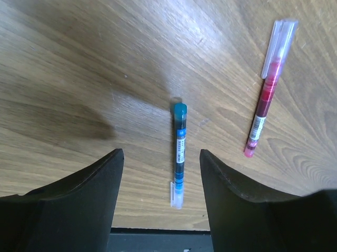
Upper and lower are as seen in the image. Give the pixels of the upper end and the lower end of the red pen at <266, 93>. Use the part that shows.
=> <286, 18> and <249, 157>
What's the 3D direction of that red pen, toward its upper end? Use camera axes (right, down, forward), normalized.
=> x=-0.07, y=-0.77, z=-0.64
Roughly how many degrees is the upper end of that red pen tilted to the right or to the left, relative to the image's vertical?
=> To the right by 15°.
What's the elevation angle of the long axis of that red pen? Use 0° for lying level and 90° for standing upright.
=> 1°.
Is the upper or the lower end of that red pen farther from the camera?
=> The lower end.
